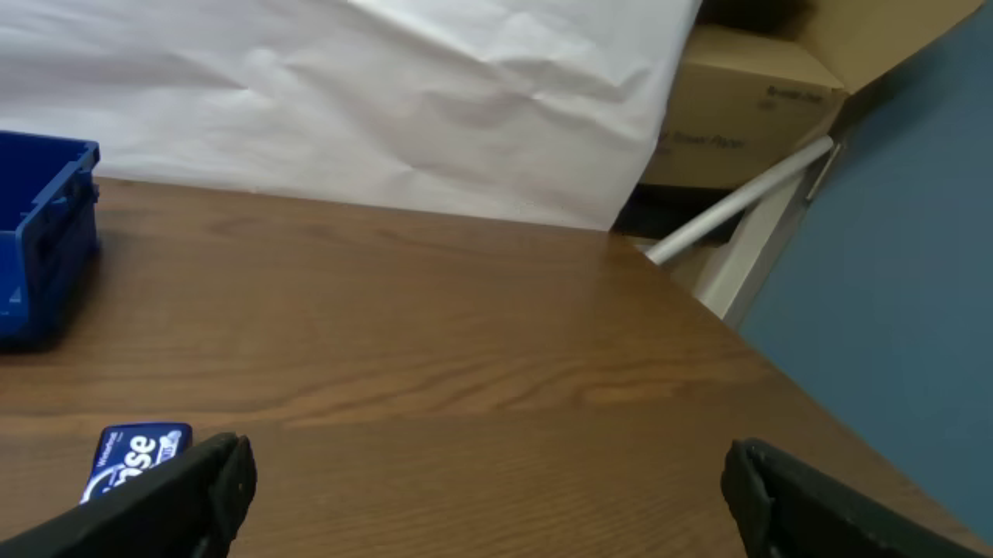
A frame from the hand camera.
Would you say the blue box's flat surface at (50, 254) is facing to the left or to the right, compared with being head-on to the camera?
To the right
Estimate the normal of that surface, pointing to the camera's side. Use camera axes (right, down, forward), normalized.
(0.90, 0.06, 0.44)
